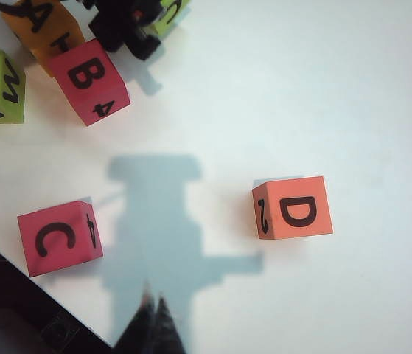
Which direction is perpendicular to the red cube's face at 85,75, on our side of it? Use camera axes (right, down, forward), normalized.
[0.11, -0.11, -0.99]
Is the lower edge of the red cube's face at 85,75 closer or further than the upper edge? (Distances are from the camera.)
closer
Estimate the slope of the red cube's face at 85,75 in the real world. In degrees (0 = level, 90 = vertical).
3°
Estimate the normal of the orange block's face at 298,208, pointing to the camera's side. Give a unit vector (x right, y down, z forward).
[0.09, -0.17, -0.98]
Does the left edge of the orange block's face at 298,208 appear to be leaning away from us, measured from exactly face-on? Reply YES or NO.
NO
